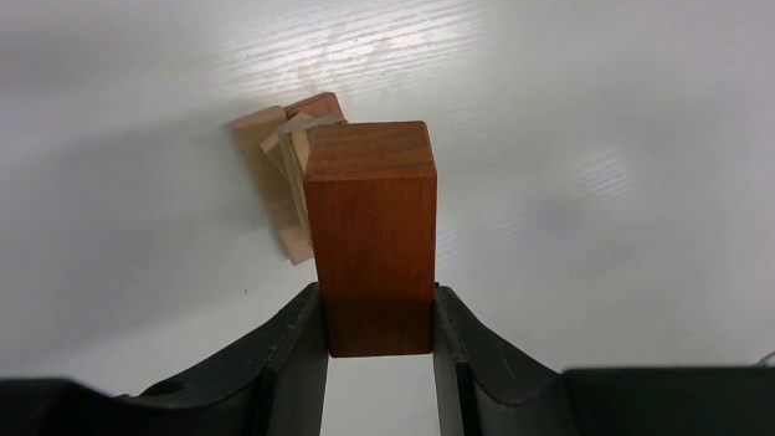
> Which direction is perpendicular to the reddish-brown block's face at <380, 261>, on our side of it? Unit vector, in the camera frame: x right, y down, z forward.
[0.05, 0.50, -0.86]
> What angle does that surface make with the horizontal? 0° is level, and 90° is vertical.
22°
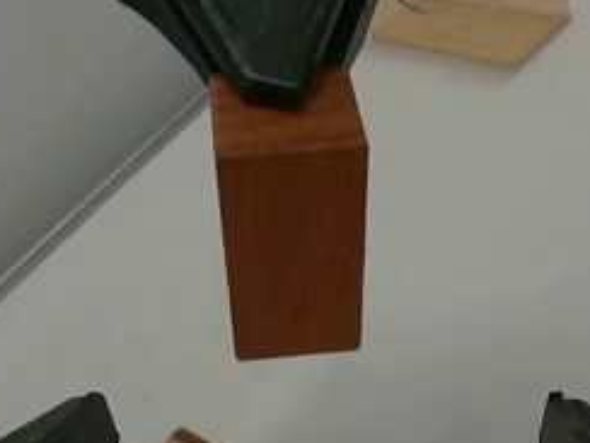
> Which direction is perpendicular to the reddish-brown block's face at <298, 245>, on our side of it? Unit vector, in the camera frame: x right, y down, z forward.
[0.07, 0.63, -0.78]
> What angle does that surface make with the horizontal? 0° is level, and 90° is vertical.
88°
